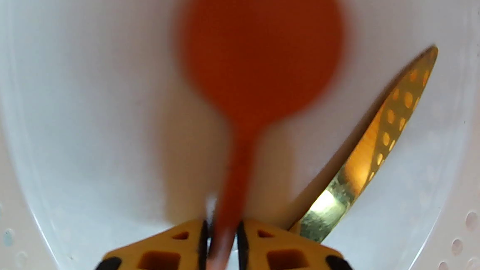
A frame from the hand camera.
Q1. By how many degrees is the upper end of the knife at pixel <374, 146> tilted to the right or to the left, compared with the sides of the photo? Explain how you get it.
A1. Ends: upper <428, 42>; lower <302, 240>
Result: to the right by 33°

